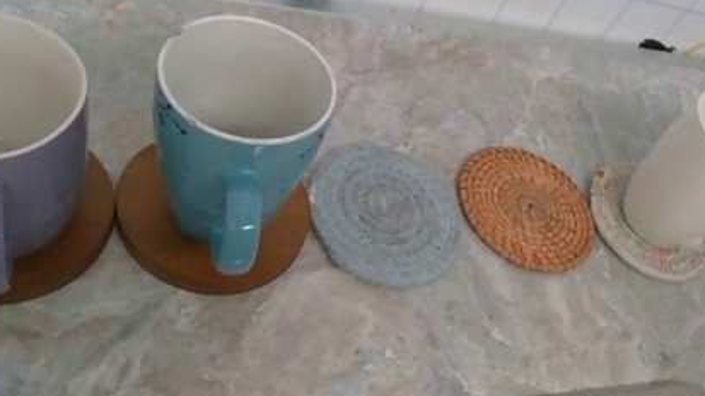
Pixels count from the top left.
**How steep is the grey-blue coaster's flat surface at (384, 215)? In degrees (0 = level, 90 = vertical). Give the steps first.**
Normal (right, down, forward): (0.29, -0.59, -0.75)
Up: (0.29, -0.59, -0.75)
Result: 0°

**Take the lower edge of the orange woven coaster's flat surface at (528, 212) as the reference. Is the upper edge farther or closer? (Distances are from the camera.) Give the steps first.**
Normal (right, down, forward): (0.28, -0.59, -0.76)
Result: farther

